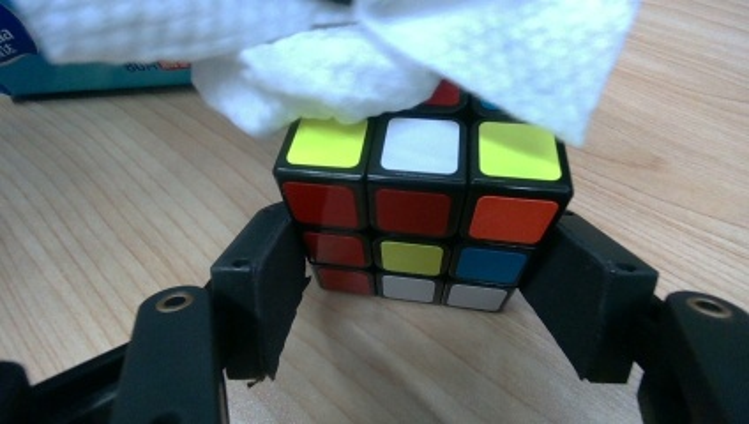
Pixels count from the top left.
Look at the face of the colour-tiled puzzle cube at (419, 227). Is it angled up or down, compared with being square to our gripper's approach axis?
Down
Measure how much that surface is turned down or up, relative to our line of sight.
Down by 55°
